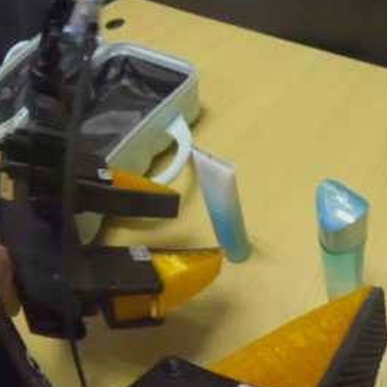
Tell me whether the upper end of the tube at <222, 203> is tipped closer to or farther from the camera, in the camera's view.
Closer.
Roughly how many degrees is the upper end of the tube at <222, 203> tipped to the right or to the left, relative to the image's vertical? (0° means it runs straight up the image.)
17° left.
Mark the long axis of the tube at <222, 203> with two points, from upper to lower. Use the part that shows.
<206, 144> and <242, 262>
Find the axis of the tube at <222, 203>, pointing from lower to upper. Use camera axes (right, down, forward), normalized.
(-0.20, -0.69, -0.70)
